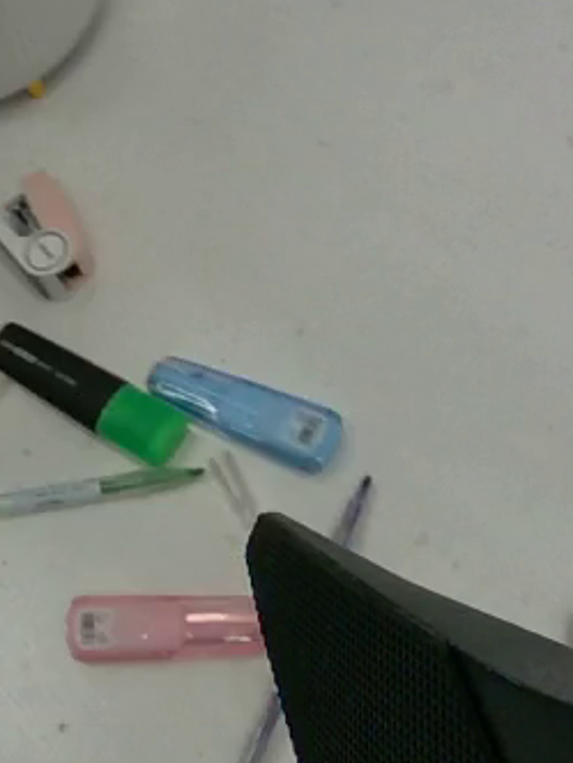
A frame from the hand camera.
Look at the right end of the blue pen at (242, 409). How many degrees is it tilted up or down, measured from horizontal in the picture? down by 24 degrees
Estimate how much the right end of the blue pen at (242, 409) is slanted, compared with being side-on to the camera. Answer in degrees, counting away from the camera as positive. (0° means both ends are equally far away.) -20
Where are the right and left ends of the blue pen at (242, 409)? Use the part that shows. (337, 451) and (152, 369)
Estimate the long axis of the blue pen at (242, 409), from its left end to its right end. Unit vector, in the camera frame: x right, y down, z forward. (0.87, 0.38, -0.31)
